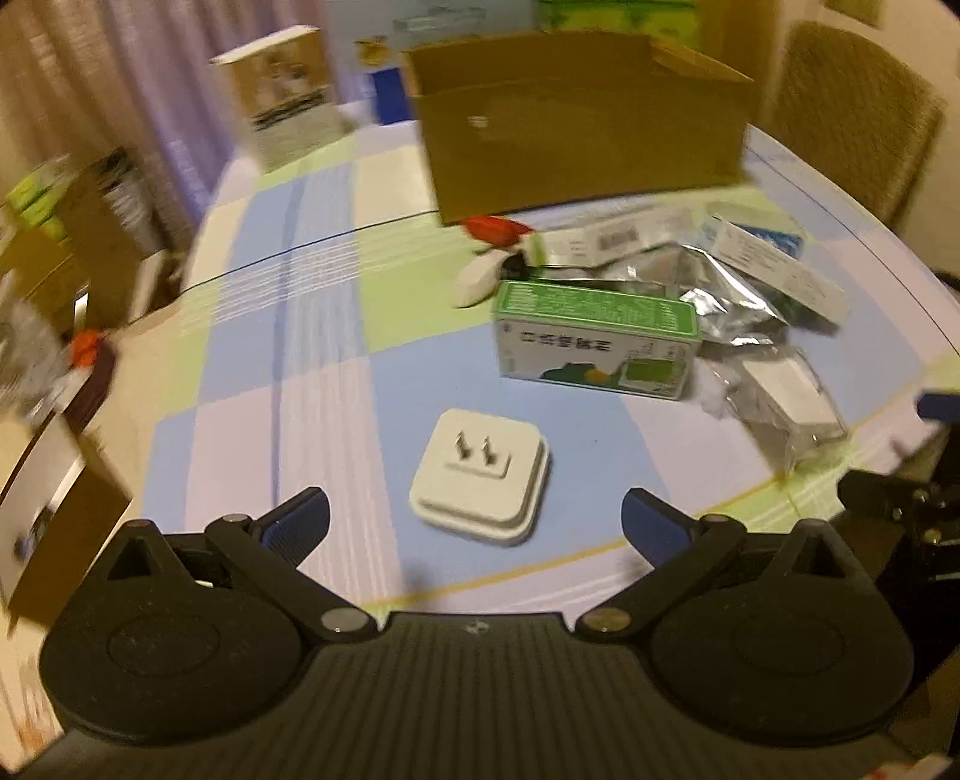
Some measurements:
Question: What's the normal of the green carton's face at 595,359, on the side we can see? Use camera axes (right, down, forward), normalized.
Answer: (-0.25, 0.78, -0.57)

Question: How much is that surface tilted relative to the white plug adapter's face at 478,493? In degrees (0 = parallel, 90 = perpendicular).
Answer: 88°.

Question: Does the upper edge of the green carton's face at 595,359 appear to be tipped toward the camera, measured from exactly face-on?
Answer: Yes.

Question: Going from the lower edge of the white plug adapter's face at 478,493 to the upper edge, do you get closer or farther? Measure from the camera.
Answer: Farther.

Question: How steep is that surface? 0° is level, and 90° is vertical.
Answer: 1°.

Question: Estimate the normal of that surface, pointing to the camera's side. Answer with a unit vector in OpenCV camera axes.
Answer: (-0.10, -0.57, -0.82)

